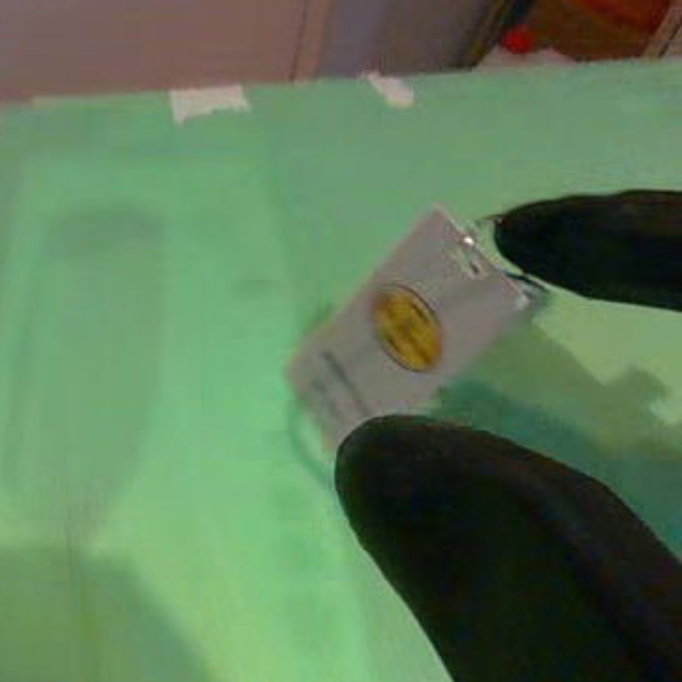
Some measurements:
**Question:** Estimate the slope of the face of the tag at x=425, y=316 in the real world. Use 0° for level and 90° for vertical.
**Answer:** 71°

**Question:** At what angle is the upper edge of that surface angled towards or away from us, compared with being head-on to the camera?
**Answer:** towards us by 2°

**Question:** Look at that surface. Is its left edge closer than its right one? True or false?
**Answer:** false

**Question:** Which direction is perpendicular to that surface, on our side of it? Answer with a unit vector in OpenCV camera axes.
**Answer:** [-0.70, 0.04, -0.72]

